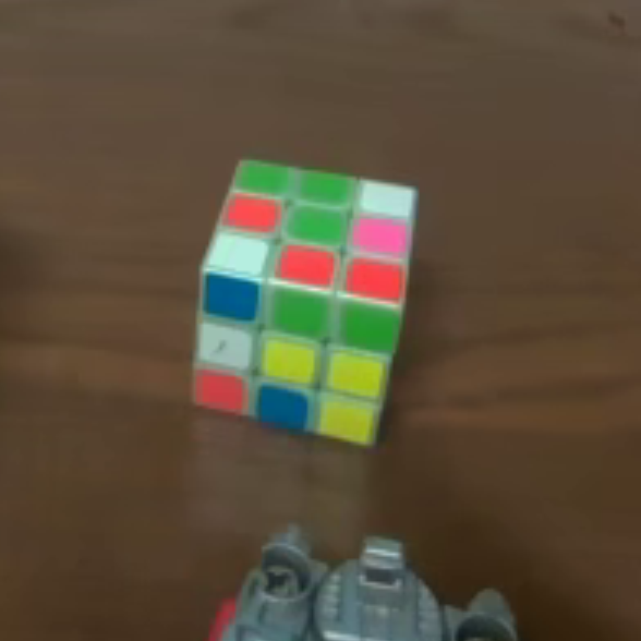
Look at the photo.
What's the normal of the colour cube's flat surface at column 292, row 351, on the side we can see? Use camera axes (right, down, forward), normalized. x=-0.21, y=0.67, z=-0.71
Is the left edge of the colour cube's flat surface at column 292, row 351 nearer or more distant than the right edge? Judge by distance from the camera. More distant.
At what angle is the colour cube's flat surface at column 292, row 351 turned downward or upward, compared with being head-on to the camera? 45° down.
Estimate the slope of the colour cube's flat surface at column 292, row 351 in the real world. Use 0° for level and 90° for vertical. 88°.
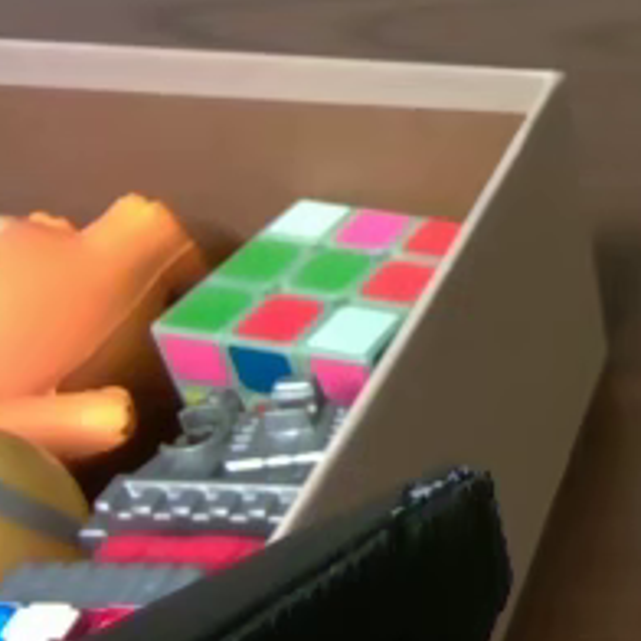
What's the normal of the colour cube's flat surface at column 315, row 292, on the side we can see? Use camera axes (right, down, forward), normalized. x=-0.26, y=-0.76, z=-0.59
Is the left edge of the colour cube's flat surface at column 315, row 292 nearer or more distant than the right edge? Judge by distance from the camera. More distant.
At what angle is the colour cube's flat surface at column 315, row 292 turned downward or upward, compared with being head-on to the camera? 54° up.
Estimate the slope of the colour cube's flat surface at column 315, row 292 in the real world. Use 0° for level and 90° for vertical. 1°.
